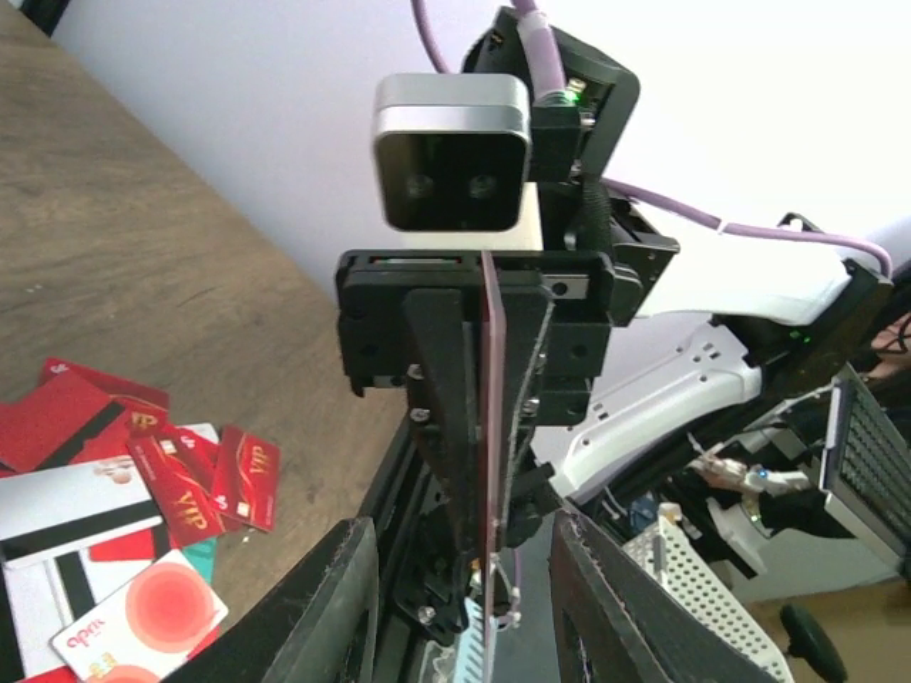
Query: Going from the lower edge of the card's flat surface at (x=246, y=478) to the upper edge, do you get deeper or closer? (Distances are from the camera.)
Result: Deeper
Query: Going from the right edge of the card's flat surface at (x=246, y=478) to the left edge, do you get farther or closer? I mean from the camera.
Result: Closer
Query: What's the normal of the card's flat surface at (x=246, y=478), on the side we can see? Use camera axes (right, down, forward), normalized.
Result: [0.70, -0.64, -0.32]
